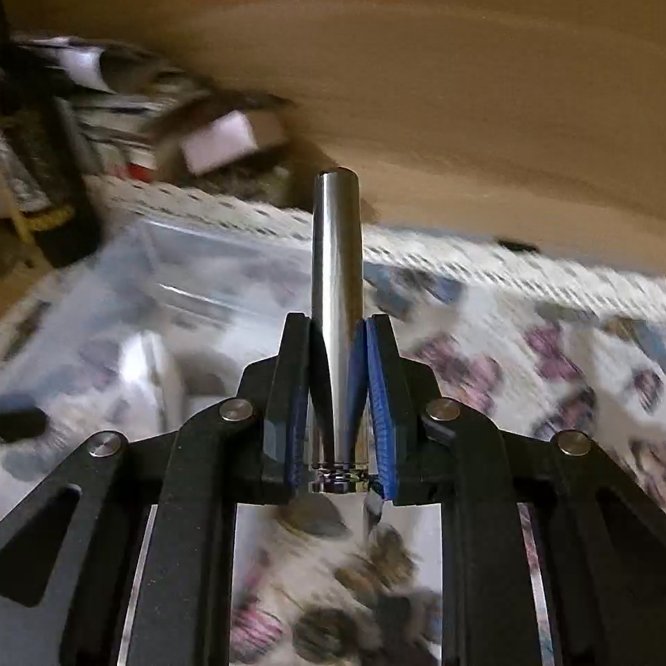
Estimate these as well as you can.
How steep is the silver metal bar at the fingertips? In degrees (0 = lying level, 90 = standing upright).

16 degrees

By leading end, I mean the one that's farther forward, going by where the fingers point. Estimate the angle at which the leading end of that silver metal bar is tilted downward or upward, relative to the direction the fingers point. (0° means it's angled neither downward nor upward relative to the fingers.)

Up by 40 degrees

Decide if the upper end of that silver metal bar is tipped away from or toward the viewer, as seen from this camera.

Away

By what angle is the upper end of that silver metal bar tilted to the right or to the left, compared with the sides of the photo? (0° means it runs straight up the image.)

Left by 2 degrees

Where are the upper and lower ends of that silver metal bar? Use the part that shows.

(332, 169) and (344, 492)

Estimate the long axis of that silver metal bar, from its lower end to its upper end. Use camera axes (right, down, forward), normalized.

(-0.03, -0.93, 0.36)

